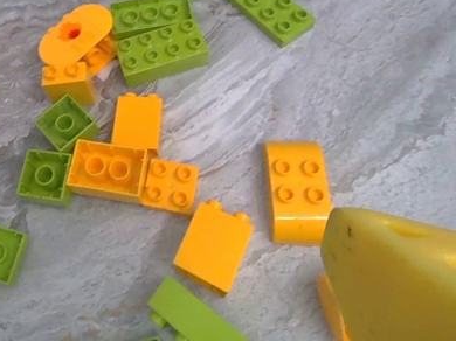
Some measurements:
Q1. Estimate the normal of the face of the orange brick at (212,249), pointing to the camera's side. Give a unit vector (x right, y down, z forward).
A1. (0.06, -0.30, -0.95)

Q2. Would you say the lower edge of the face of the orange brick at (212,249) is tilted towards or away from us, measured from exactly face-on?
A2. towards us

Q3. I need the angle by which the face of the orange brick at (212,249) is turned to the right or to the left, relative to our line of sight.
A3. 2° to the right

